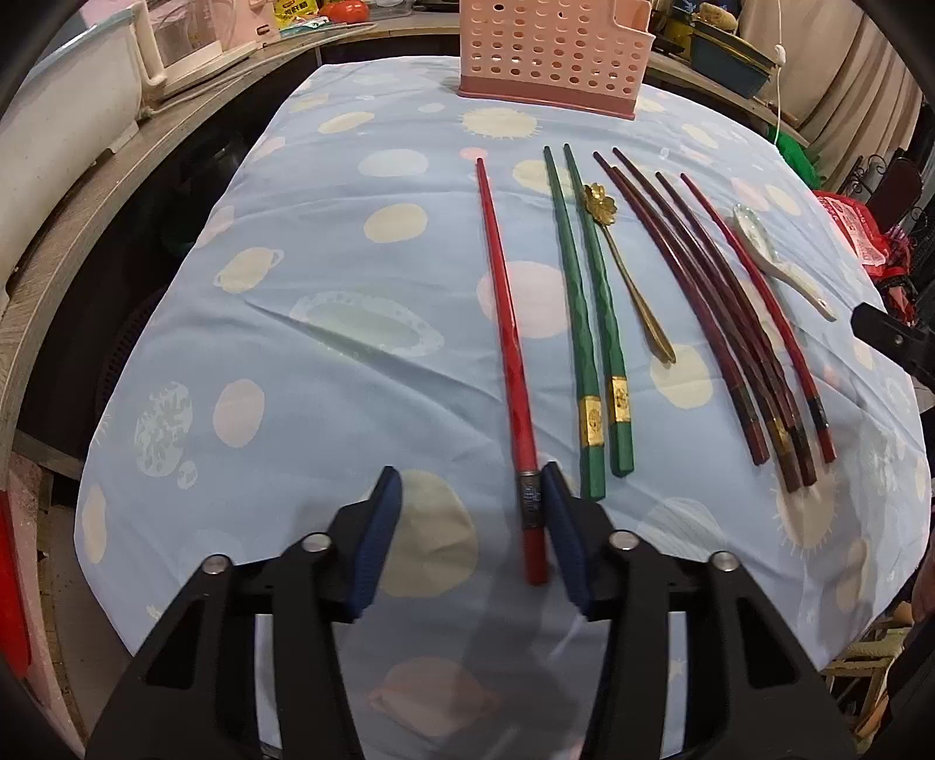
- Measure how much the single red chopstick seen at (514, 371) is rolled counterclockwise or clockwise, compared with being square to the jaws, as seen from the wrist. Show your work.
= Ends: upper (478, 158); lower (538, 586)
Axis, lower to upper (right, down, forward): x=-0.07, y=-0.90, z=0.43
Fingers: x=-0.01, y=-0.27, z=0.96
Result: CCW by 5°
